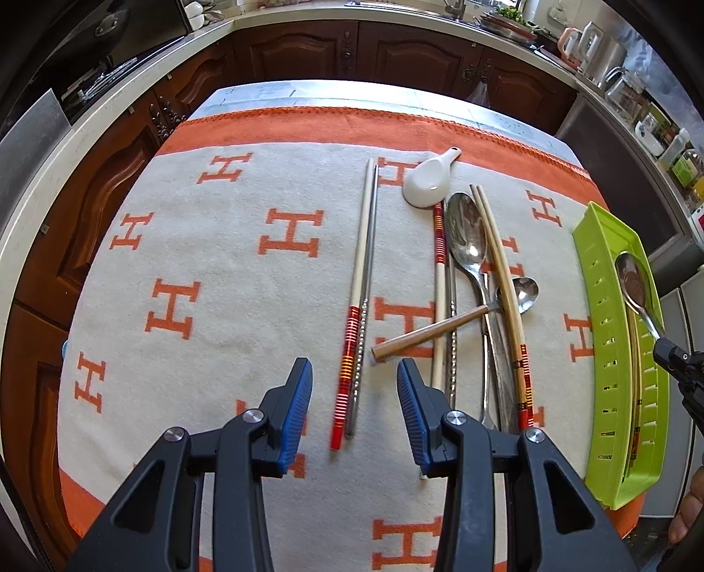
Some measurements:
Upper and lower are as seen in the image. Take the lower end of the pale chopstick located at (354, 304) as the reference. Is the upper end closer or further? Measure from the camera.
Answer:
Further.
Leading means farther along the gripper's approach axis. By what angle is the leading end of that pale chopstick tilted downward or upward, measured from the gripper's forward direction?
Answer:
Up by 52°.
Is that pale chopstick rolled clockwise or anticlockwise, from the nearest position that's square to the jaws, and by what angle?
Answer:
Clockwise by 8°.
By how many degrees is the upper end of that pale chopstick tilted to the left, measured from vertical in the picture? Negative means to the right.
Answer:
-7
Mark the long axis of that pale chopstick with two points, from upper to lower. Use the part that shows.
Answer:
(371, 159) and (336, 449)
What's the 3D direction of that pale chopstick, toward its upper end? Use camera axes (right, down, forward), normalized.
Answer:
x=0.11, y=-0.89, z=0.44
